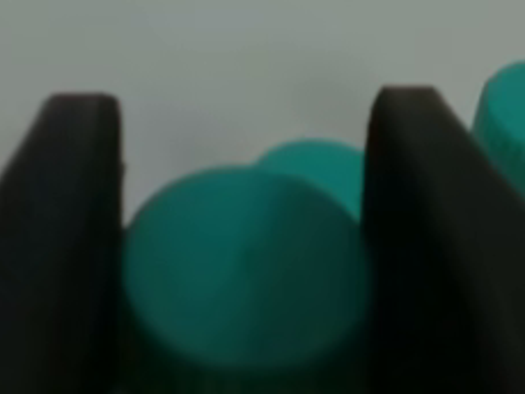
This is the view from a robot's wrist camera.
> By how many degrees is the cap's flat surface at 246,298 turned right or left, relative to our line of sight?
right by 7°
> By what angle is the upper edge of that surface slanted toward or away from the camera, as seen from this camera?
away by 37°
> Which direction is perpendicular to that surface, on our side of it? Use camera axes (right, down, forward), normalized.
x=0.11, y=-0.66, z=-0.75
